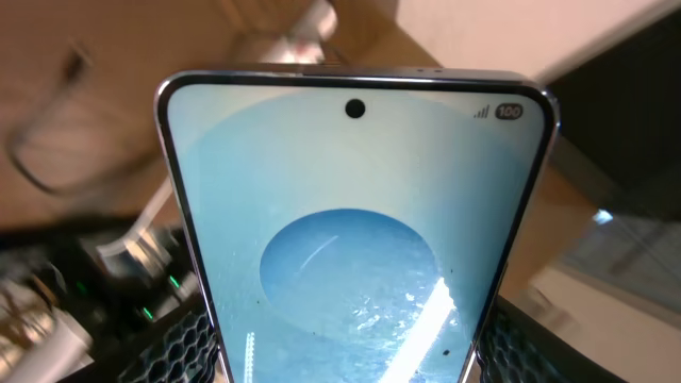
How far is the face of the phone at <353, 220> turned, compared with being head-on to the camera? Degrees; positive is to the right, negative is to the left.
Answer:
-1
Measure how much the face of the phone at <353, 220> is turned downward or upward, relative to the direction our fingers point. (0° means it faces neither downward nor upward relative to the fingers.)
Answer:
3 degrees downward
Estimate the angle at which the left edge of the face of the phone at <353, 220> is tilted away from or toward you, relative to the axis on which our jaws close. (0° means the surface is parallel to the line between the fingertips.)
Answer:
2 degrees away from me
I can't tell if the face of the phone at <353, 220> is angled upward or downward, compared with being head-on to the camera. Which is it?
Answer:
downward
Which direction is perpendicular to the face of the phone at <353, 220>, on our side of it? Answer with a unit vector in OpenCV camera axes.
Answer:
(-0.04, 0.49, -0.87)
